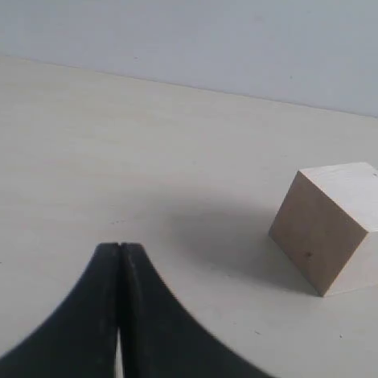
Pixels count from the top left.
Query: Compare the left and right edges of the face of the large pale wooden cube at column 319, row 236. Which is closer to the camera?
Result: right
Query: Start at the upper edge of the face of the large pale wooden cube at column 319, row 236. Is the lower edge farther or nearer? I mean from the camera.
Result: farther
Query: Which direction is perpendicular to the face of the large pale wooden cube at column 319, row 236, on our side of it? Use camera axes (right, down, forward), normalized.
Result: [-0.88, 0.15, -0.45]
